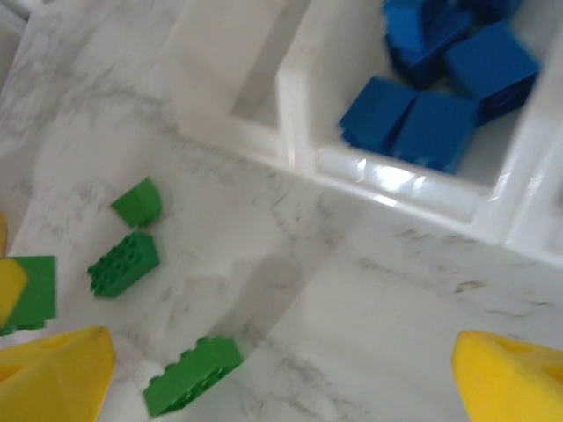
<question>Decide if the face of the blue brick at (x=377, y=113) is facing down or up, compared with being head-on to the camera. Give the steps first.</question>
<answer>Normal (right, down, forward): [-0.43, -0.26, -0.86]
Result: Up.</answer>
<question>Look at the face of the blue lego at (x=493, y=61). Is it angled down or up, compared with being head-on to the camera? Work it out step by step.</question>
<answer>Normal (right, down, forward): [-0.45, -0.26, -0.85]
Result: Up.</answer>
